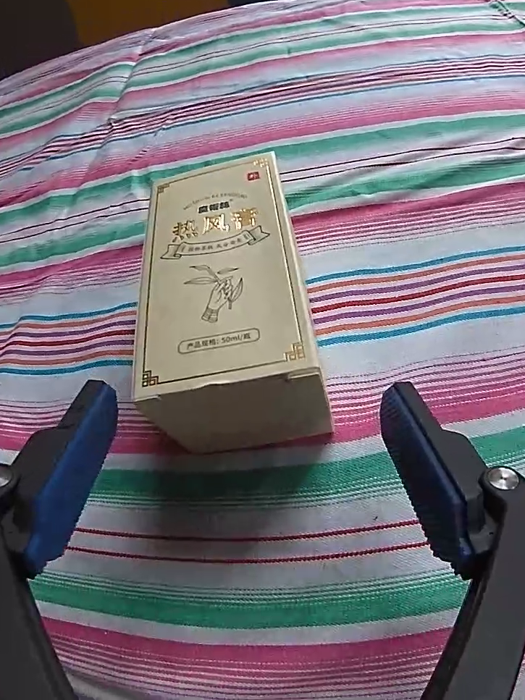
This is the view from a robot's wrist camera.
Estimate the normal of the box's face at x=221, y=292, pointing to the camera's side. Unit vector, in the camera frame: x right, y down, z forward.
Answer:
x=-0.21, y=-0.49, z=-0.85
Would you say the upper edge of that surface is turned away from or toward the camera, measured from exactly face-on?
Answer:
away from the camera
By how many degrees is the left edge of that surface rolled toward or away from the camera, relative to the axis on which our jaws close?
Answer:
14° away from the camera
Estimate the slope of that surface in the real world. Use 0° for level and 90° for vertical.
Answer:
2°
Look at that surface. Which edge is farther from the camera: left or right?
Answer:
the left edge
